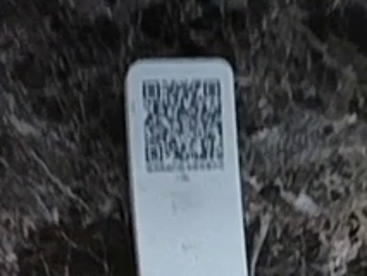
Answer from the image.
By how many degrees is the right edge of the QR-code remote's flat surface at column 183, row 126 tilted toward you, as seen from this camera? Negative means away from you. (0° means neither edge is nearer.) -8
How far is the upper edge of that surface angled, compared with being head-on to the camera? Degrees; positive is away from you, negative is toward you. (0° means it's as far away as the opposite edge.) 4
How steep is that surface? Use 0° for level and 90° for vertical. 0°
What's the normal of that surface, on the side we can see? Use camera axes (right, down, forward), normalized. x=0.14, y=-0.05, z=-0.99
